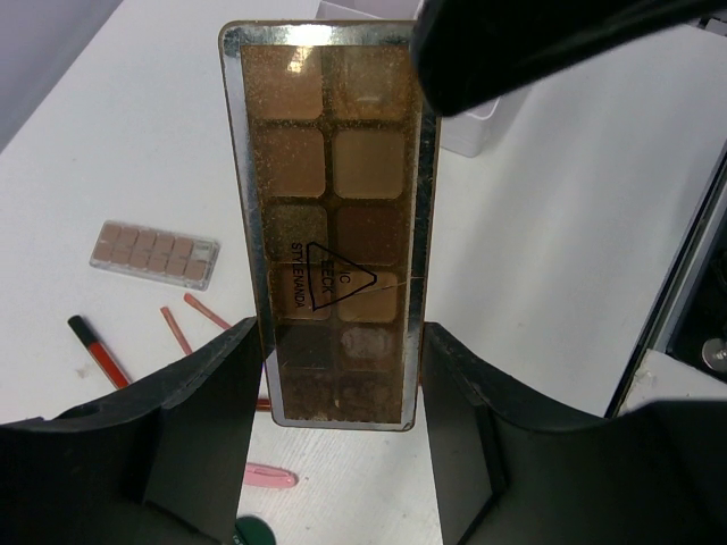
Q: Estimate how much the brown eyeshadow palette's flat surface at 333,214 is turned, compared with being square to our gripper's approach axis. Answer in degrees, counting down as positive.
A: -22
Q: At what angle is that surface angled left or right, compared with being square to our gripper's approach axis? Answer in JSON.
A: {"direction": "left", "degrees": 3}
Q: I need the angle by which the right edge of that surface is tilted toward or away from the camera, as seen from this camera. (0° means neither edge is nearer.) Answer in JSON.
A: {"direction": "toward", "degrees": 6}
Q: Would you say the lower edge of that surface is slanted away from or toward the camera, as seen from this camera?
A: Away.
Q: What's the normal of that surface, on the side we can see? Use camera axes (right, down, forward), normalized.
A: x=-0.04, y=0.47, z=-0.88
